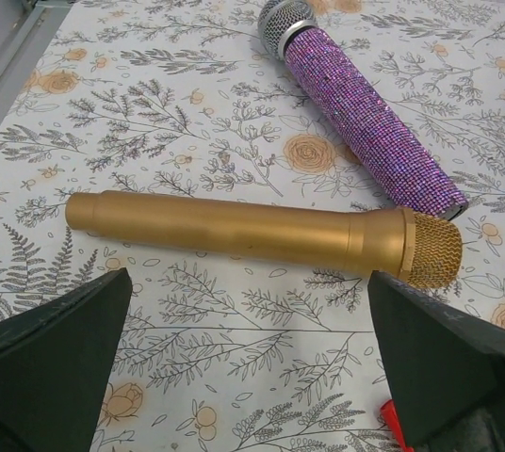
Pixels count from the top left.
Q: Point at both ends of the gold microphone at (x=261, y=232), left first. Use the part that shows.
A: (x=65, y=211) and (x=461, y=254)
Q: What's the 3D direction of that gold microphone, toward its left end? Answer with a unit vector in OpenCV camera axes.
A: (-0.98, -0.10, 0.17)
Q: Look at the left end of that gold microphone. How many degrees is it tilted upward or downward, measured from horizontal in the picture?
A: up by 6 degrees
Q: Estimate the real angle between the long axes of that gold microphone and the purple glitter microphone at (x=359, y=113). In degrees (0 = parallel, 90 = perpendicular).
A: 54 degrees
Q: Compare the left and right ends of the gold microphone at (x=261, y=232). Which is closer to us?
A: right
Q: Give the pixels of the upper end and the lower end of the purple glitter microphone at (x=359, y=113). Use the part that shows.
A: (x=267, y=2) and (x=448, y=222)
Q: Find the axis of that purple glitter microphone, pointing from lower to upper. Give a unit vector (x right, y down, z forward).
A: (-0.44, -0.79, 0.43)
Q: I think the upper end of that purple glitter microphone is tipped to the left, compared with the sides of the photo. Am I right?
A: yes
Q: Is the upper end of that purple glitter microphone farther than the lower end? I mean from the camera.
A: yes
